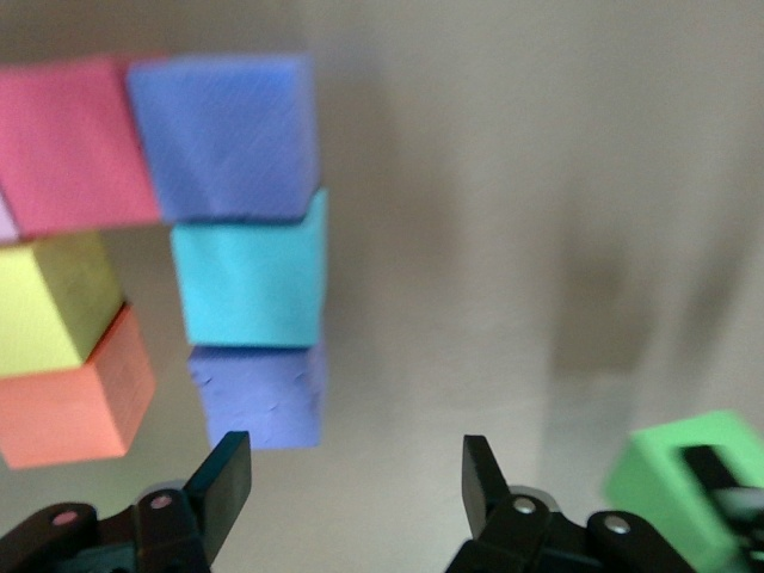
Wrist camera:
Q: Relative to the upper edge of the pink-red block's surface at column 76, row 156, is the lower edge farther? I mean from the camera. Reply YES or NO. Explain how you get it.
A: Normal (right, down, forward): x=0.04, y=0.47, z=-0.88
Result: YES
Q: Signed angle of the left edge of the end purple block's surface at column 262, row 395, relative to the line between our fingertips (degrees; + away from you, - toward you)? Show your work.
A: Normal (right, down, forward): x=0.04, y=0.44, z=-0.90
Line between the fingertips: x=1.00, y=-0.02, z=-0.01
Result: -3
